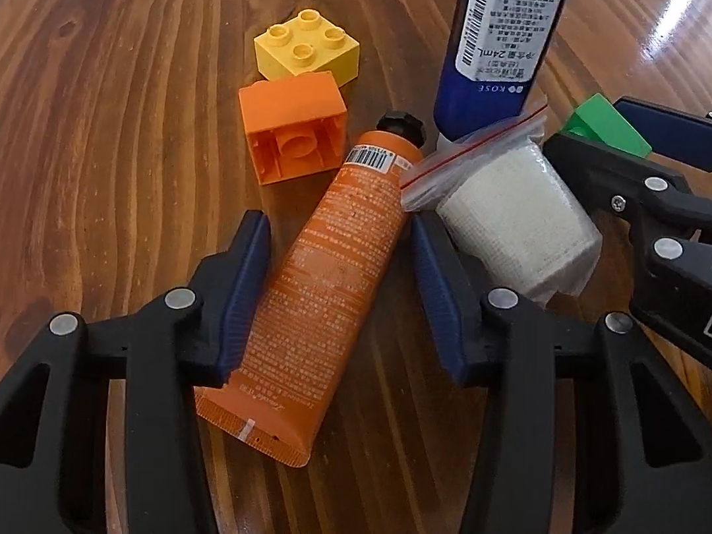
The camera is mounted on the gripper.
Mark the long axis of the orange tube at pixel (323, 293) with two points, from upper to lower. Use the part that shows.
(388, 129) and (252, 451)
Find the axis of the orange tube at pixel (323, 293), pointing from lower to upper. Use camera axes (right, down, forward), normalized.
[0.33, -0.89, 0.31]
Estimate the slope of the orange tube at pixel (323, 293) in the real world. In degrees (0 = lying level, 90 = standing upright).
0°
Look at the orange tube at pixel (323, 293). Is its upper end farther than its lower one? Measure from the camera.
yes
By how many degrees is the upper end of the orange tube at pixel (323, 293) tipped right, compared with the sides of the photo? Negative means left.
23
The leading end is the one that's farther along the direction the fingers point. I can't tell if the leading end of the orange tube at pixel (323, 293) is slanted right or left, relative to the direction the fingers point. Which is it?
right
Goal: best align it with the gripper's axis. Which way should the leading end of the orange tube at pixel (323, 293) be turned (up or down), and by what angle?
turn it 35° down
